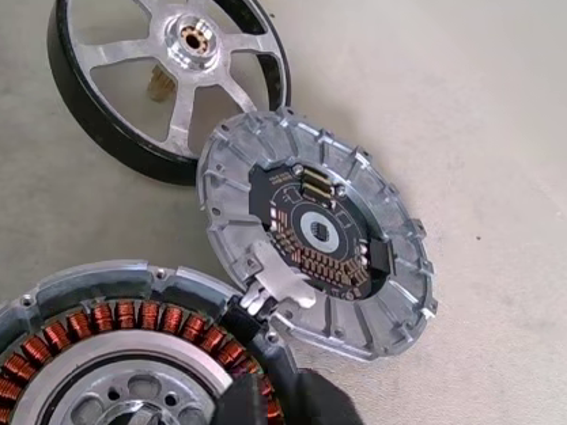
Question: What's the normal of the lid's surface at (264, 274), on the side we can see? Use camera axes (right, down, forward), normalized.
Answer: x=0.58, y=-0.58, z=-0.57

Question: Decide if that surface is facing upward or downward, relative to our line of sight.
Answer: Up

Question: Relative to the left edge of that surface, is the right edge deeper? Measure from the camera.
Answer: Yes

